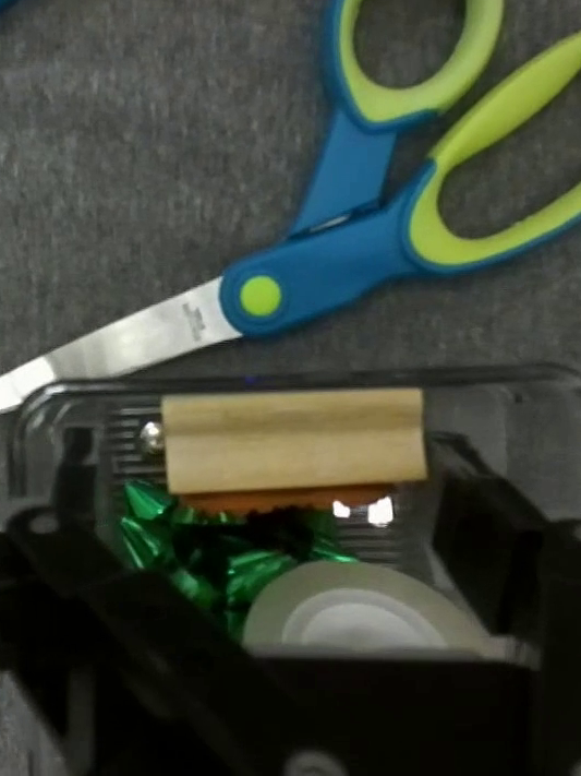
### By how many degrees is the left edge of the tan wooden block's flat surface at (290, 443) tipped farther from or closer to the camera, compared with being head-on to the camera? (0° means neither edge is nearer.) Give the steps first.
Normal (right, down, forward): [0.06, -0.07, -1.00]
Result: Closer by 3°.

